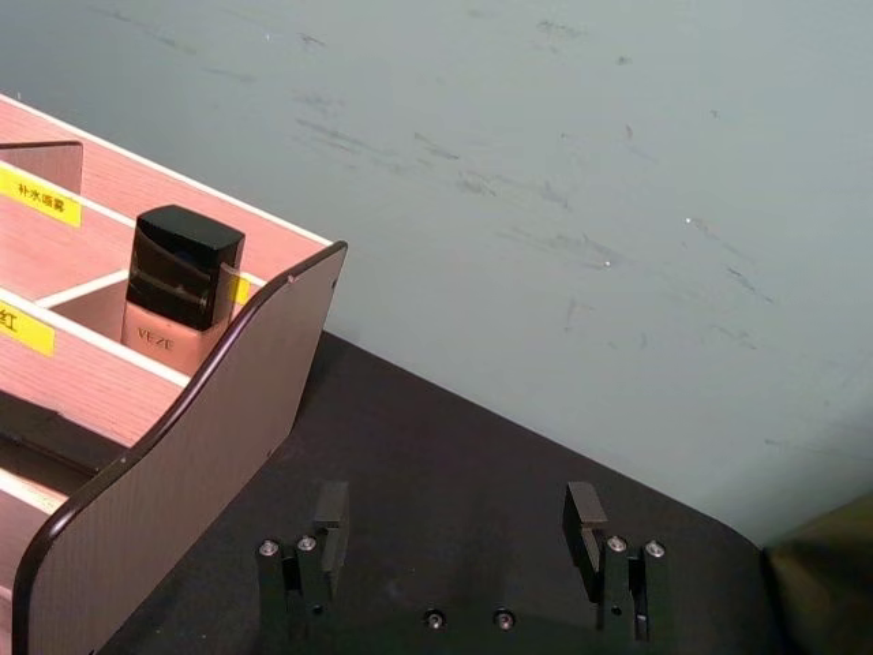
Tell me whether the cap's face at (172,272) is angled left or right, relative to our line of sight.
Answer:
left
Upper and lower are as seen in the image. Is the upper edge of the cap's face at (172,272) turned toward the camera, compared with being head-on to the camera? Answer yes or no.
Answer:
yes
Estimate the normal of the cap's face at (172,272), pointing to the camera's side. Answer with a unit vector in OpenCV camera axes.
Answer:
[-0.10, 0.39, -0.92]
